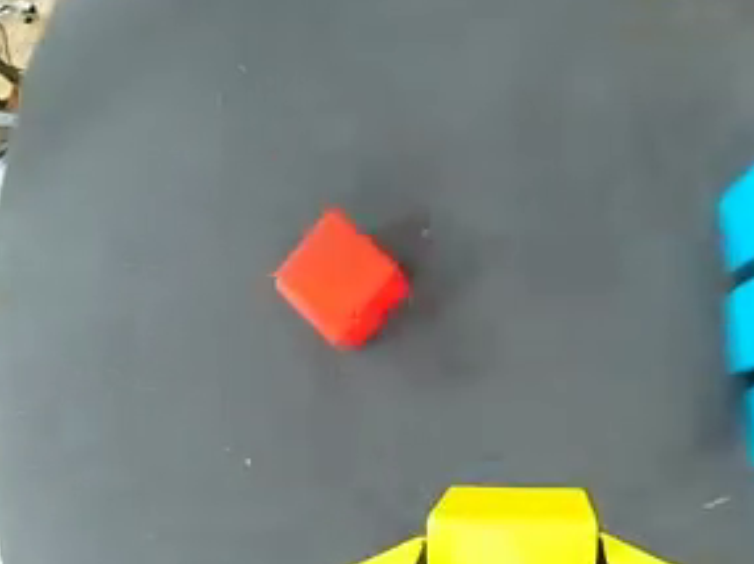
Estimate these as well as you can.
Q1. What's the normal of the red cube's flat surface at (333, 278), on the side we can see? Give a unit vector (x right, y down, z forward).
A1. (-0.21, -0.18, -0.96)

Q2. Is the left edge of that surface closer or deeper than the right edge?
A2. Deeper

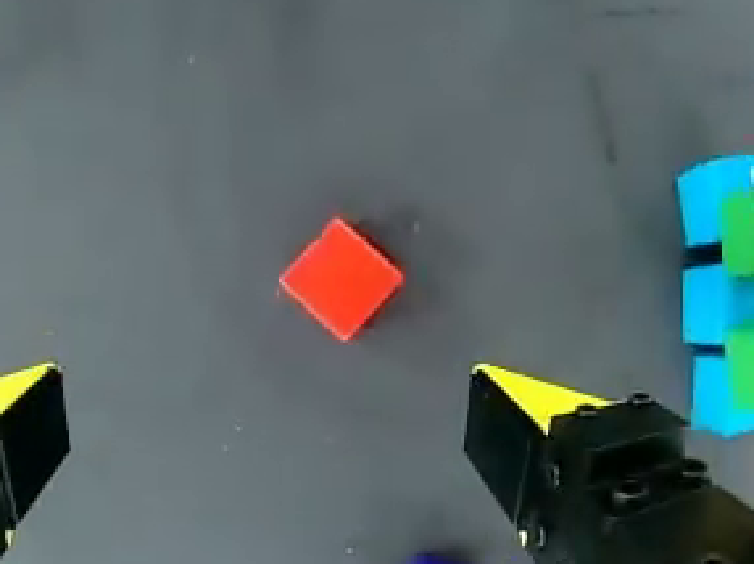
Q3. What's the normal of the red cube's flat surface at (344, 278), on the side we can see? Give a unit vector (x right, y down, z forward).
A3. (-0.01, -0.01, -1.00)

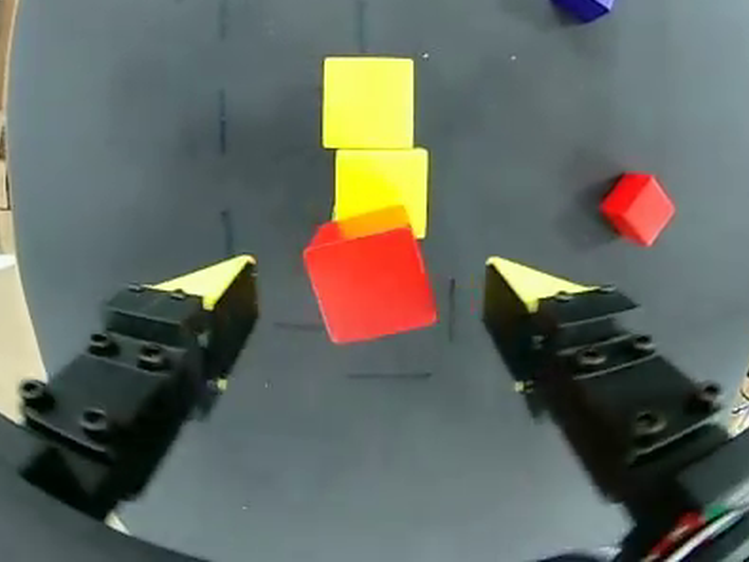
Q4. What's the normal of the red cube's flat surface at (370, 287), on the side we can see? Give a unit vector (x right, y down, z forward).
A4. (-0.06, 0.41, -0.91)

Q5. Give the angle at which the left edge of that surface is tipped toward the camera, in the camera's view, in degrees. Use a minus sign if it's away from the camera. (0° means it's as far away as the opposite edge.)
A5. -4

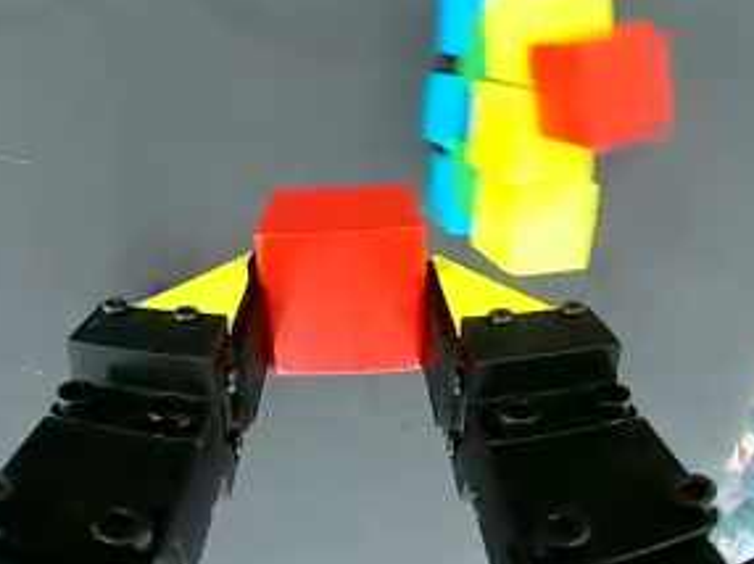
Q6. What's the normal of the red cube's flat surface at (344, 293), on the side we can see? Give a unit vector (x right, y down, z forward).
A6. (0.07, 0.49, -0.87)

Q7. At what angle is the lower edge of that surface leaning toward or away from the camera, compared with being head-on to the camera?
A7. Away from the camera by 31°

